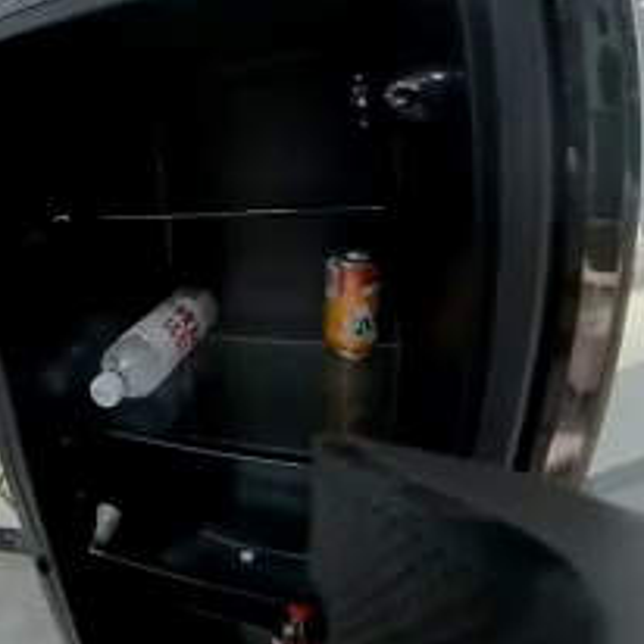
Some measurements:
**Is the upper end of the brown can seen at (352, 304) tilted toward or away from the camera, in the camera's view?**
Toward the camera.

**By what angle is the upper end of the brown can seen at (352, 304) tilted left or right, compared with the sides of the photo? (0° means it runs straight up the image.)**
1 degree right.

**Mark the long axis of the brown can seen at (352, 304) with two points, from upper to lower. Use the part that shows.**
(352, 251) and (350, 358)

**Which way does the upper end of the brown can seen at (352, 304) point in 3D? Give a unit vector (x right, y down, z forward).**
[0.01, -0.91, -0.41]

